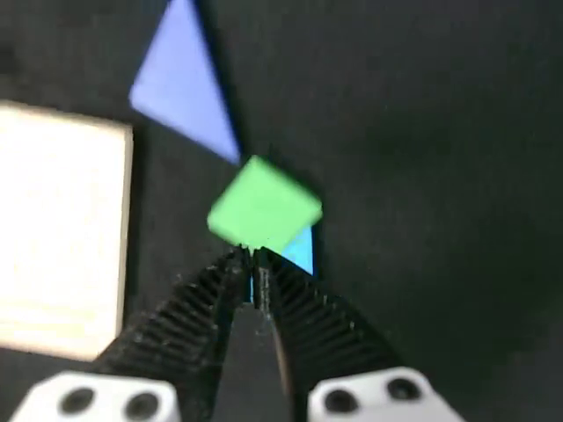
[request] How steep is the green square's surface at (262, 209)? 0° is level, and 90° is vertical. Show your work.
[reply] Normal (right, down, forward): (-0.03, 0.41, -0.91)
Up: (0.01, 0.42, -0.91)
Result: 2°
